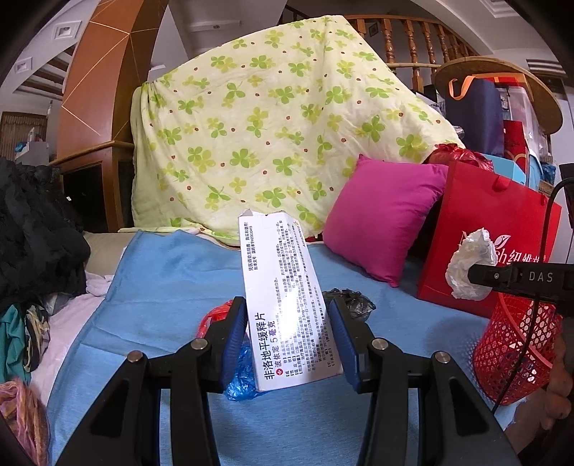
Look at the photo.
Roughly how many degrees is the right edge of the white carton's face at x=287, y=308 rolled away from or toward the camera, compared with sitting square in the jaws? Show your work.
Normal (right, down, forward): (0.20, -0.56, -0.80)
Line between the fingertips: (1.00, 0.01, 0.02)
Result: 10° away
